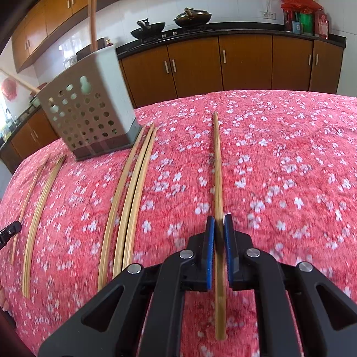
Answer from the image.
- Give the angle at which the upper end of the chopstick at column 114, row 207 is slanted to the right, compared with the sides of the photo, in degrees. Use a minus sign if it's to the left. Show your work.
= Ends: upper column 144, row 125; lower column 101, row 291
Result: 15
